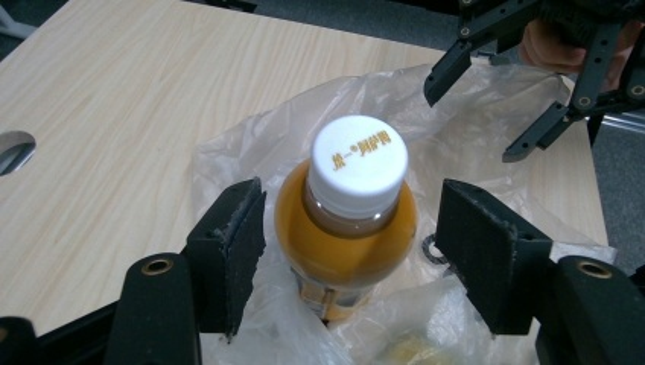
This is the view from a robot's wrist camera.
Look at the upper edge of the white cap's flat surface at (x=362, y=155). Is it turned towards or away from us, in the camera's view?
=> Away
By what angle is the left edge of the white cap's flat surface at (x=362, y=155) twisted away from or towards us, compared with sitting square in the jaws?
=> 1 degree towards
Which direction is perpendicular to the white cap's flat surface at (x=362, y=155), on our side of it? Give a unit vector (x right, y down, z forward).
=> x=0.02, y=-0.48, z=-0.88
